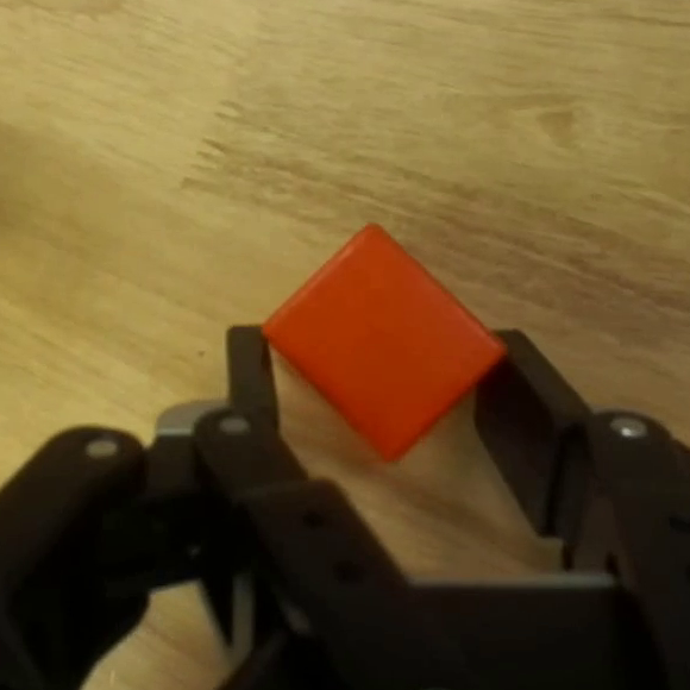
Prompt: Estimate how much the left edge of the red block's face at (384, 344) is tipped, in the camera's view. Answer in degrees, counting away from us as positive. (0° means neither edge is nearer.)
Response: -3

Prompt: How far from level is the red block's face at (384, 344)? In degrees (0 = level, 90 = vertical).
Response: 6 degrees

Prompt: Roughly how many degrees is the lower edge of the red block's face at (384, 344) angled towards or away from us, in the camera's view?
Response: towards by 2 degrees

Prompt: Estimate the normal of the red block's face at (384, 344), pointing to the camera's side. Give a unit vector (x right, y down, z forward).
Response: (0.01, -0.03, -1.00)

